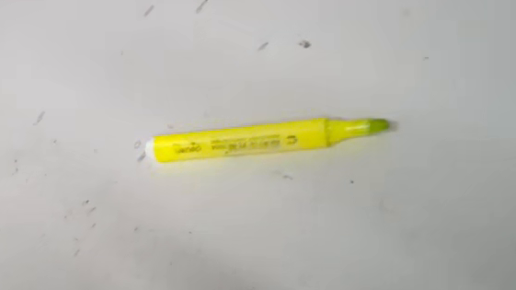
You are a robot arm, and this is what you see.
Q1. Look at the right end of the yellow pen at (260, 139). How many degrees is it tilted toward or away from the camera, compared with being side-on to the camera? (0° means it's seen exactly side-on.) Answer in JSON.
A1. {"direction": "toward", "degrees": 12}

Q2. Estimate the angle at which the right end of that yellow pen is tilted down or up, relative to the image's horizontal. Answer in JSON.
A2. {"direction": "up", "degrees": 6}

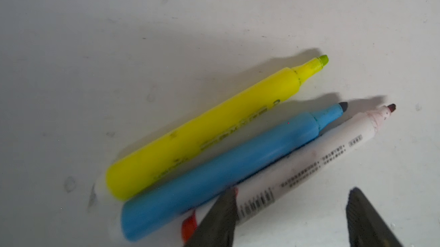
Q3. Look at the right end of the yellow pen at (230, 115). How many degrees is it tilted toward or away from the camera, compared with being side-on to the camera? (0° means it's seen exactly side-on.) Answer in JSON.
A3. {"direction": "away", "degrees": 3}

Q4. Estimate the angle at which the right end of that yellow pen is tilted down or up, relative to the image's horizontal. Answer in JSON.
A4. {"direction": "up", "degrees": 31}

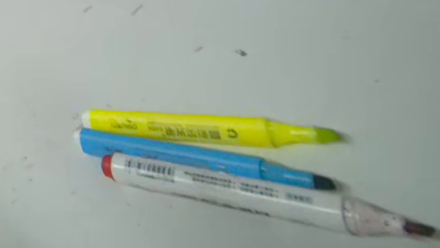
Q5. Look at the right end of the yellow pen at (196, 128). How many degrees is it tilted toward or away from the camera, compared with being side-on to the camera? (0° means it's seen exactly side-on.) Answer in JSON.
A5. {"direction": "toward", "degrees": 14}

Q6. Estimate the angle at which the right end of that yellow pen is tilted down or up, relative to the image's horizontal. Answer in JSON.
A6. {"direction": "down", "degrees": 5}

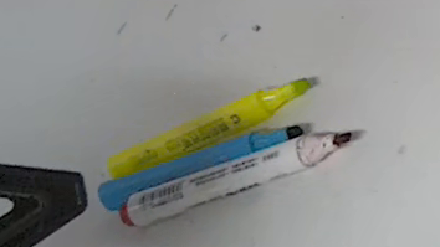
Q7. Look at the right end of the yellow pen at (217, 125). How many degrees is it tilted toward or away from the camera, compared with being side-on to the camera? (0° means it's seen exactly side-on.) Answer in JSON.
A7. {"direction": "toward", "degrees": 30}

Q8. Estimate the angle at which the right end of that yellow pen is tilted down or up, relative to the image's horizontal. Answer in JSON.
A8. {"direction": "up", "degrees": 24}

